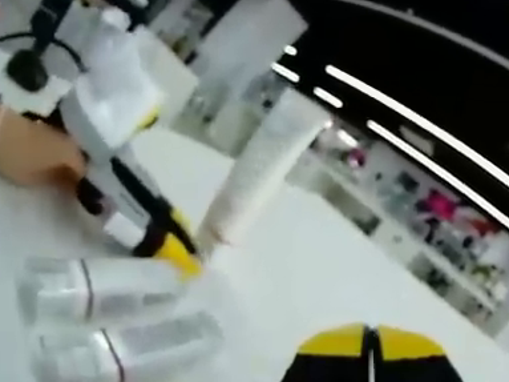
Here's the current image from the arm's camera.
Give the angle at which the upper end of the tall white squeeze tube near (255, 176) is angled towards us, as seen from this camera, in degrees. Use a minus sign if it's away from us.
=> 13
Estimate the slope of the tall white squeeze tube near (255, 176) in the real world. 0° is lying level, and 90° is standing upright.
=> 89°.
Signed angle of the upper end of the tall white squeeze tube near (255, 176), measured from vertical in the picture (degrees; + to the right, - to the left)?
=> 34
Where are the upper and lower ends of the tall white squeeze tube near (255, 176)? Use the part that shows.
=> (311, 100) and (206, 256)
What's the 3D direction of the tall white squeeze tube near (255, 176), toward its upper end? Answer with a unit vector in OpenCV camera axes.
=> x=0.55, y=-0.80, z=-0.25
